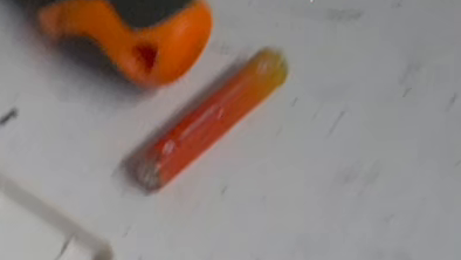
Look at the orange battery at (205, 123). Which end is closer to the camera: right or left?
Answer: Left
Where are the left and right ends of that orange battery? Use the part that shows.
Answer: (135, 183) and (283, 56)
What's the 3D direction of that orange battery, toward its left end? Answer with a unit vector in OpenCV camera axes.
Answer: (-0.64, 0.53, -0.55)
